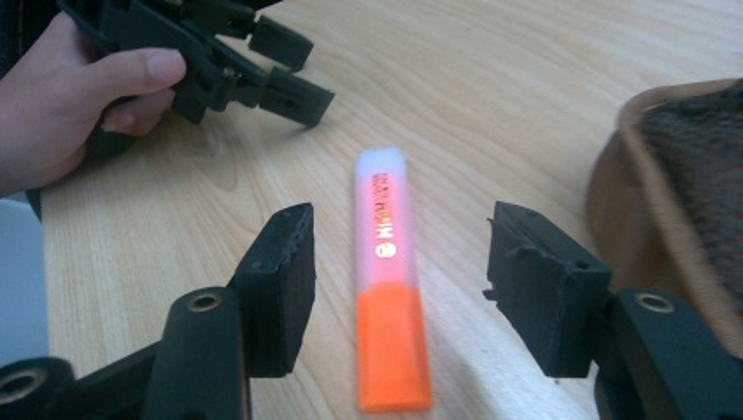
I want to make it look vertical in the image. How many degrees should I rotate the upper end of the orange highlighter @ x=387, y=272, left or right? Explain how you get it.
Ends: upper x=377, y=149; lower x=399, y=410
Result: Turn it right by 5°.

